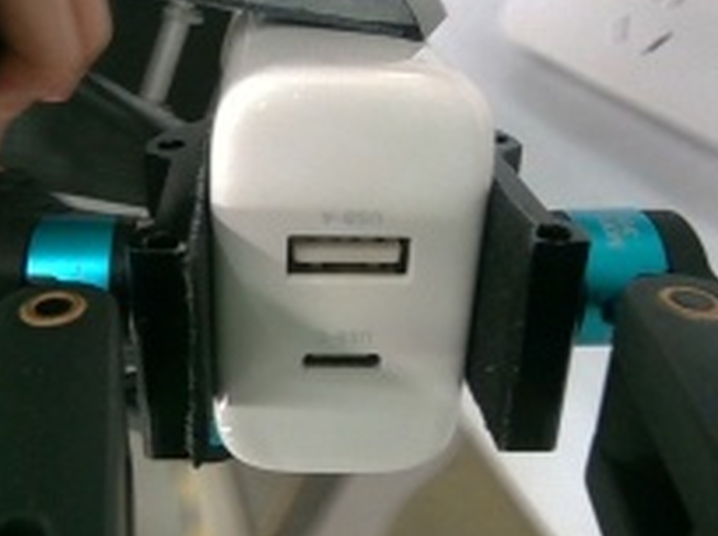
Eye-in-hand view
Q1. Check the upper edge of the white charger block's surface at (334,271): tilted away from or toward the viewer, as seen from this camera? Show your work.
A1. Normal (right, down, forward): x=0.13, y=0.40, z=-0.91
Result: toward the viewer

